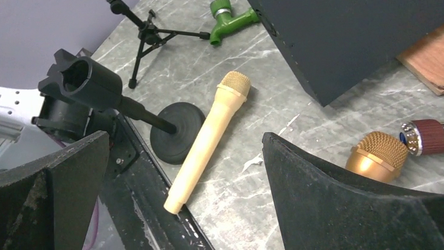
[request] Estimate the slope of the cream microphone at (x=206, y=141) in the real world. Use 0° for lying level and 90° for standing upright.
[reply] 6°
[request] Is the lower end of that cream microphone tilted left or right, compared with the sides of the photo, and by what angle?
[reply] 28° left
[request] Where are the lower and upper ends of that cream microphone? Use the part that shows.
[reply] (x=168, y=211) and (x=242, y=73)
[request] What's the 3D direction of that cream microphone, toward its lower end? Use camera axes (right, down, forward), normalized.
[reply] (-0.47, 0.88, 0.03)
